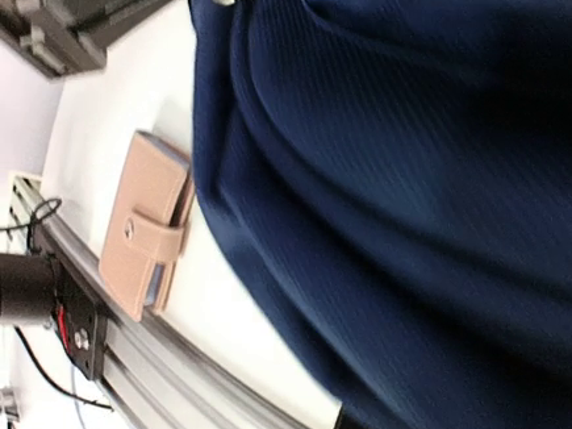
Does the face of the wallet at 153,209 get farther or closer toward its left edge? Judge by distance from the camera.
Farther.

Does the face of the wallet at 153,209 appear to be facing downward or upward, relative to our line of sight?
Upward.

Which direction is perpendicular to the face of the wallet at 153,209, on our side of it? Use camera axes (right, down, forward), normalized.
(-0.63, -0.08, -0.78)

